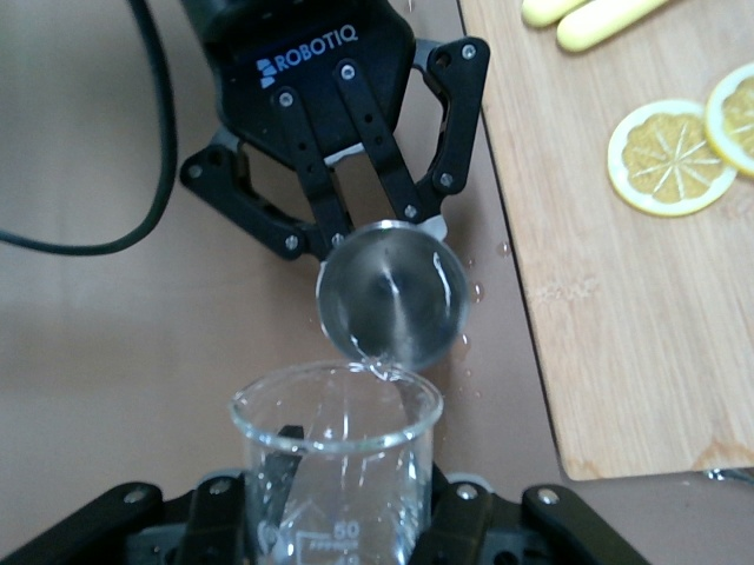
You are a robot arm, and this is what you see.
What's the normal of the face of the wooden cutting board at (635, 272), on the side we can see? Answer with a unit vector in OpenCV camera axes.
[-0.29, -0.13, -0.95]
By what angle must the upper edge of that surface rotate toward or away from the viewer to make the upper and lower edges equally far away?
Turn it toward the viewer by 9°.
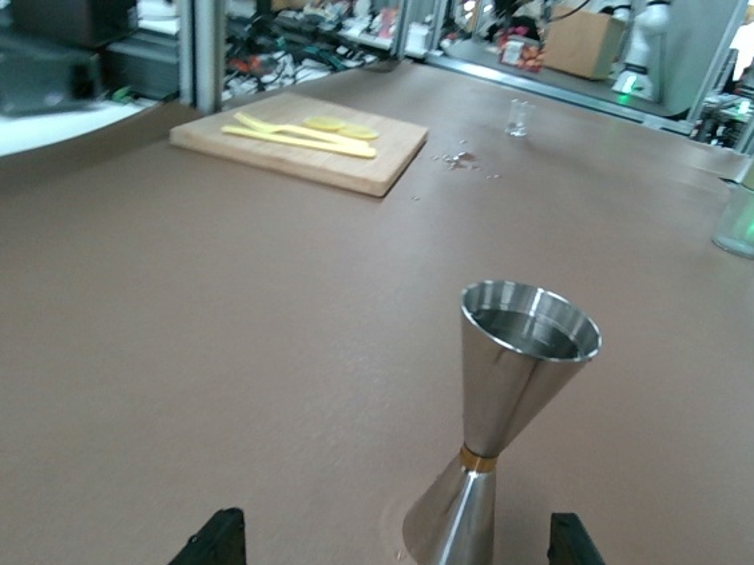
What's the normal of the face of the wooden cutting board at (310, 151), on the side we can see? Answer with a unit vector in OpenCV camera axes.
[0.17, -0.86, -0.47]
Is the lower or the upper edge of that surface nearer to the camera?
Lower.
